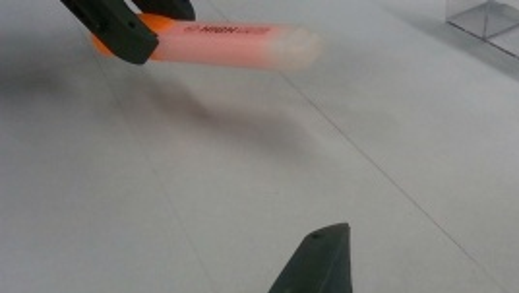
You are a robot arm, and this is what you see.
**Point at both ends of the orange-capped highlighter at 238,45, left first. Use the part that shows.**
144,38 and 320,51

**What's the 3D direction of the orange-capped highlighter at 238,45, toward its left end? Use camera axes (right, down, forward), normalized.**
x=-0.84, y=-0.09, z=0.54

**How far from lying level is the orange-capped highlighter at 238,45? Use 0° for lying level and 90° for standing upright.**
3 degrees

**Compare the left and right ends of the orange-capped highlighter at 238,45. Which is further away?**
The left end

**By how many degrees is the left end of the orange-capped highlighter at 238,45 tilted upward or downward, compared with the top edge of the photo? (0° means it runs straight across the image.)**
Upward by 4 degrees

